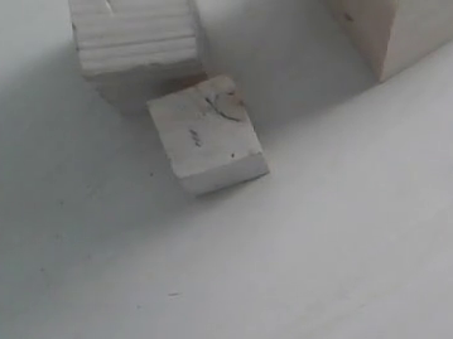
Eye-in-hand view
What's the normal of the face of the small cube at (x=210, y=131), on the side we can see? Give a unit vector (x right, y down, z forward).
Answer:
x=-0.16, y=-0.24, z=-0.96
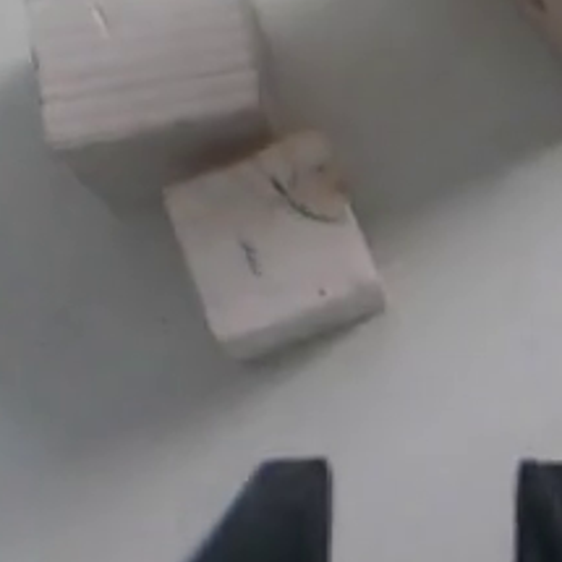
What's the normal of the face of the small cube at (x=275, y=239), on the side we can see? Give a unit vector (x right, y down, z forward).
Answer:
x=-0.15, y=-0.17, z=-0.97
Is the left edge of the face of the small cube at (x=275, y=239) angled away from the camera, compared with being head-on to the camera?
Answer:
Yes
